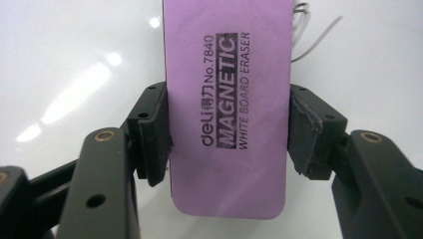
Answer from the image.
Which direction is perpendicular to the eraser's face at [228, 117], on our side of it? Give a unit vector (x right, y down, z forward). x=-0.09, y=0.18, z=-0.98
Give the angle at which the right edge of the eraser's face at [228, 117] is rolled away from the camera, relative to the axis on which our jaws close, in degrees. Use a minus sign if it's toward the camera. -5
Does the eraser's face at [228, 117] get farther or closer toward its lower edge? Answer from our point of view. Farther
